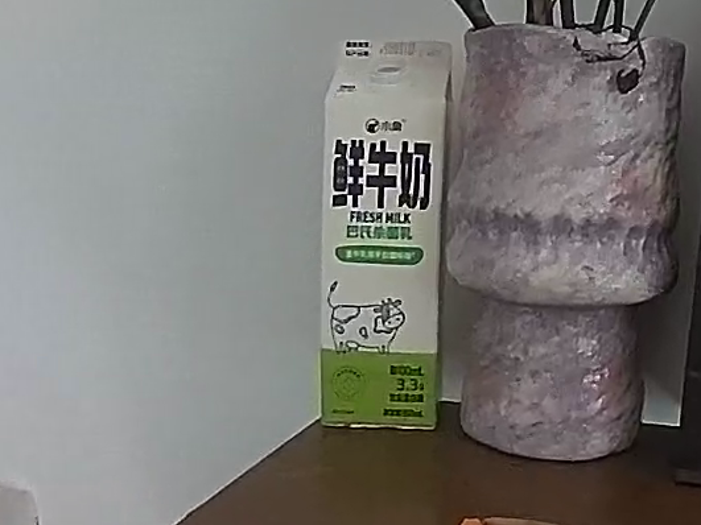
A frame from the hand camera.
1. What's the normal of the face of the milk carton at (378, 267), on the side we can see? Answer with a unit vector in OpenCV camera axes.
[-0.18, 0.14, -0.97]
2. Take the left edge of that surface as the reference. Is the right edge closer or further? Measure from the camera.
Closer.
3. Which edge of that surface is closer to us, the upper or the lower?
Upper.
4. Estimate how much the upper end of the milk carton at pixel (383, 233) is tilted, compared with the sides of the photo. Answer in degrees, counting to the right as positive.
0
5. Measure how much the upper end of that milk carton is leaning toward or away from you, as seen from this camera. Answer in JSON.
{"direction": "toward", "degrees": 6}
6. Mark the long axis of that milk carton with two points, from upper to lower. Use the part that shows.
(386, 40) and (386, 427)
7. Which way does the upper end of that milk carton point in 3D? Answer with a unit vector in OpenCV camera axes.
[-0.02, -0.99, -0.13]
